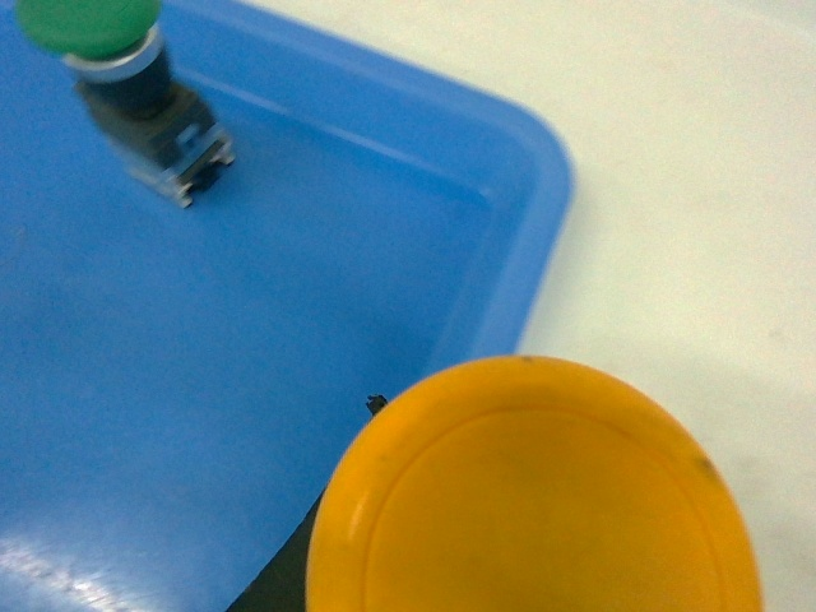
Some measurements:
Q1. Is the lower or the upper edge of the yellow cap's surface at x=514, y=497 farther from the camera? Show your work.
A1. Normal (right, down, forward): x=-0.01, y=-0.50, z=-0.87
Result: upper

